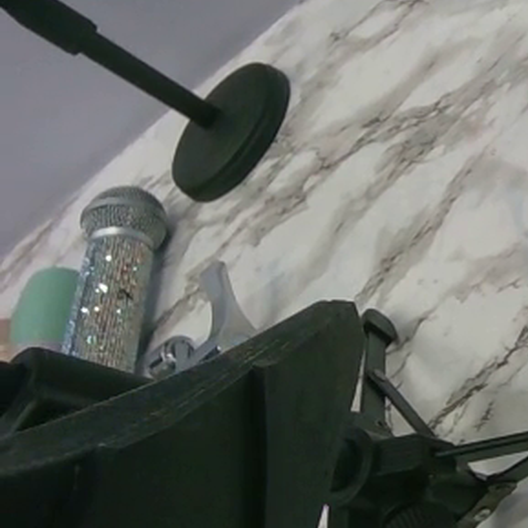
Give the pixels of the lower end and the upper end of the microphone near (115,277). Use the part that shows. (96,370) and (133,187)
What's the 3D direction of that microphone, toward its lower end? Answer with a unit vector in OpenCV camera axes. x=-0.04, y=0.83, z=-0.56
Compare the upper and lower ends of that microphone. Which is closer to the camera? The lower end
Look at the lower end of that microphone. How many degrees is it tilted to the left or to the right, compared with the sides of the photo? 11 degrees to the left
